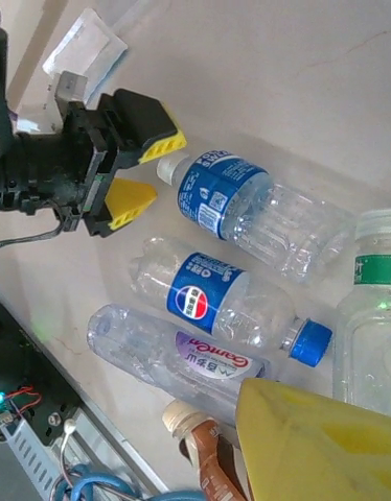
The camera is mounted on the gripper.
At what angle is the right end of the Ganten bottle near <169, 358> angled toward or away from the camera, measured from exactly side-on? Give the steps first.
Ends: right <257, 399>; left <89, 321>
Axis, left to right (right, down, forward): (0.85, 0.21, -0.48)
Result: 29° toward the camera

